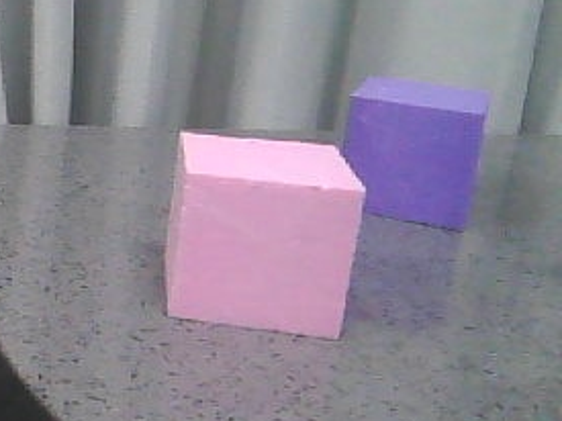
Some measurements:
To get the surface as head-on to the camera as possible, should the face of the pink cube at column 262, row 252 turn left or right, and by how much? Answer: Turn it 5 degrees left.
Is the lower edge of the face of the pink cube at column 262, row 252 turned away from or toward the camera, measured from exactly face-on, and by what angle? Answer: 22 degrees away.
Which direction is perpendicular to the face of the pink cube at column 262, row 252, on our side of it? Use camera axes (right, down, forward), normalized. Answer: (0.10, 0.33, -0.94)
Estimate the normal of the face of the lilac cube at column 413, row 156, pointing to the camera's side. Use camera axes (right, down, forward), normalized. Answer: (-0.24, 0.29, -0.93)
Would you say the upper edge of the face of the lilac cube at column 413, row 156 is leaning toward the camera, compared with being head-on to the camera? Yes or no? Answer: Yes.
